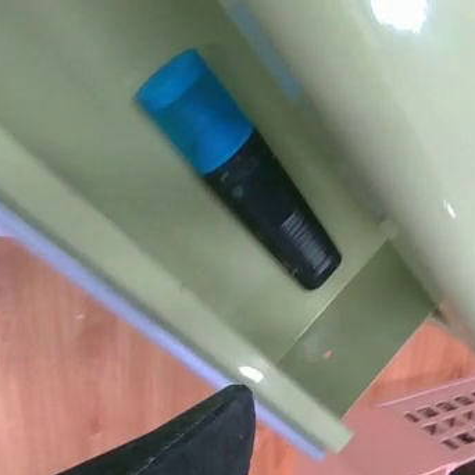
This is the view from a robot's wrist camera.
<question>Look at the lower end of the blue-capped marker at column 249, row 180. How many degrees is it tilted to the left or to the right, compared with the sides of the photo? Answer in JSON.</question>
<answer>{"direction": "right", "degrees": 38}</answer>
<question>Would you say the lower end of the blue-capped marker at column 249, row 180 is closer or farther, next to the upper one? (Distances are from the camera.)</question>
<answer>farther</answer>
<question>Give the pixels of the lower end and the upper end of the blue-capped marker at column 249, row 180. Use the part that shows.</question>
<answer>column 326, row 280 and column 162, row 66</answer>
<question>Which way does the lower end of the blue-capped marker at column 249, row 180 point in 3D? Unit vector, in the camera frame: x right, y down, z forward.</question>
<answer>x=0.56, y=0.66, z=0.51</answer>
